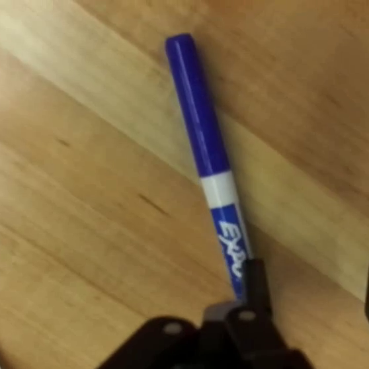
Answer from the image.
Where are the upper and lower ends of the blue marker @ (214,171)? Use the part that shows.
(178,35) and (248,297)
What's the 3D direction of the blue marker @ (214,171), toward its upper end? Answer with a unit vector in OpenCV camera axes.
(-0.27, -0.96, -0.05)
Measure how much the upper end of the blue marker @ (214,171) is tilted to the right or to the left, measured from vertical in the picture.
15° left
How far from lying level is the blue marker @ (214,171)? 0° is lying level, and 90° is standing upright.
2°
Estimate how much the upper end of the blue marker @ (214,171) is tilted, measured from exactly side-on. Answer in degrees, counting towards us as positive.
2
